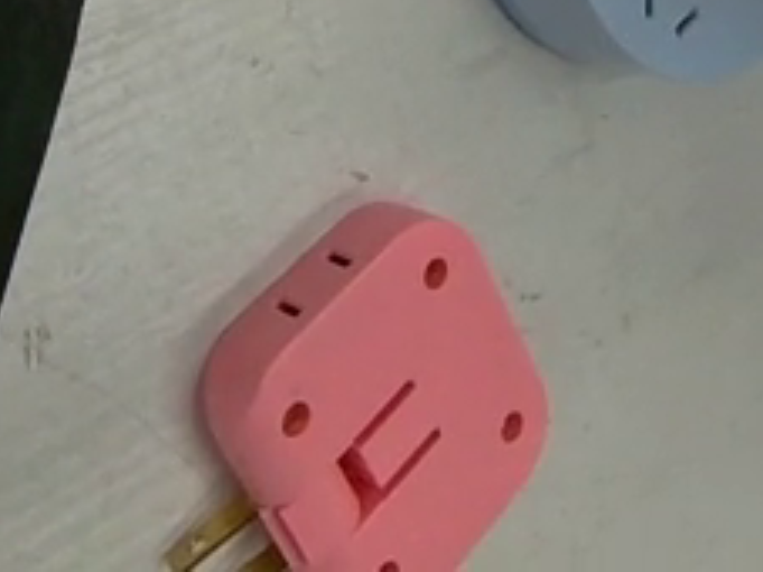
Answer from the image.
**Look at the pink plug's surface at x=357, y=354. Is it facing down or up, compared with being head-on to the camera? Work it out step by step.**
Normal (right, down, forward): [0.61, 0.26, -0.75]
Result: Down

